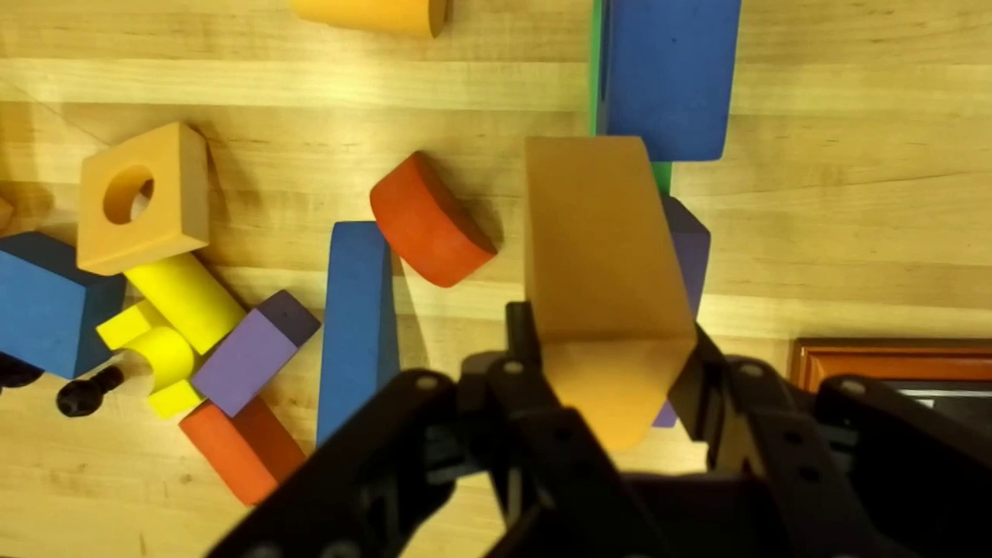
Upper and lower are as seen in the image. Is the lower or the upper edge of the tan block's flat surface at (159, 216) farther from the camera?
Upper.
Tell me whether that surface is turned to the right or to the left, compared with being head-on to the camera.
Left.
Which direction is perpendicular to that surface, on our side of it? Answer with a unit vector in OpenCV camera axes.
x=-0.30, y=-0.25, z=-0.92
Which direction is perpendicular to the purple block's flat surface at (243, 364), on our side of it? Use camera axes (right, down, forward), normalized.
x=-0.12, y=0.30, z=-0.95
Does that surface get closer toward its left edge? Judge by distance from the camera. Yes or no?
No.
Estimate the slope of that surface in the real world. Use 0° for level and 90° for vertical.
1 deg.
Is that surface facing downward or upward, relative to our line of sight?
Down.
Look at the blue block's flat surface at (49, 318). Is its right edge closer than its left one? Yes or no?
Yes.
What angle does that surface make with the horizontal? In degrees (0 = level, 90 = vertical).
1 deg.
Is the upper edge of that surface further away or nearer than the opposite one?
Nearer.
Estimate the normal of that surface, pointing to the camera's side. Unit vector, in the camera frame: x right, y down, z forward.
x=-0.14, y=0.29, z=-0.95
